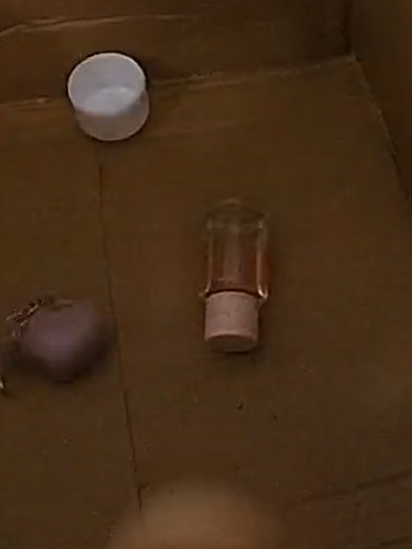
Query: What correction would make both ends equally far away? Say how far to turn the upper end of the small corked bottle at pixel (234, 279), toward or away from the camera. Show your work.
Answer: Ends: upper (239, 203); lower (230, 354)
Axis, lower to upper (right, down, forward): (0.07, -0.77, 0.64)
Result: turn it 40 degrees toward the camera
